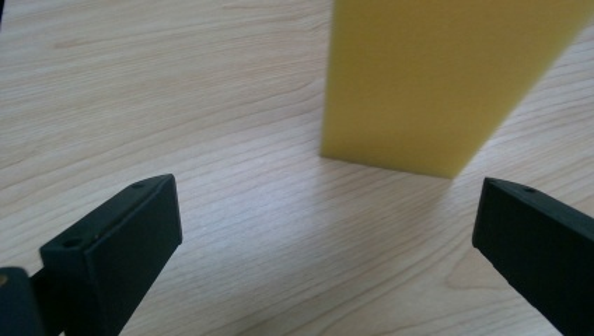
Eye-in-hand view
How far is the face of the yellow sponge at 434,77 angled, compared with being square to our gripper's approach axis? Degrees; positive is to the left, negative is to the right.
16
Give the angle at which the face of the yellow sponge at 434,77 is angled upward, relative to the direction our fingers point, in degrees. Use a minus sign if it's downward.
-41
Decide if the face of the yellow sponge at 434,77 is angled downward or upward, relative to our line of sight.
downward
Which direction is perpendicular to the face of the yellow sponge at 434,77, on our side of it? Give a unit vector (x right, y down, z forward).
(-0.21, 0.83, -0.51)
